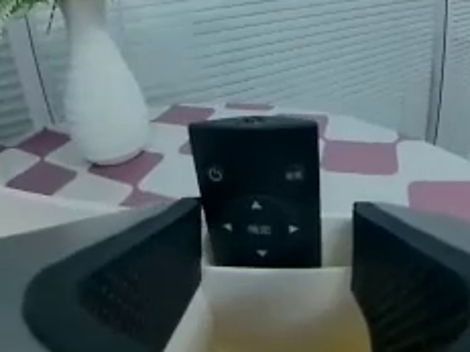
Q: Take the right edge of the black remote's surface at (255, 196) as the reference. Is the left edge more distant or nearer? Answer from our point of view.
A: More distant
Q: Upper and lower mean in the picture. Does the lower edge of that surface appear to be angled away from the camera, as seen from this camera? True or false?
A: True
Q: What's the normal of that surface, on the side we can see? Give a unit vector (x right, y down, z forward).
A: x=-0.24, y=0.40, z=-0.88
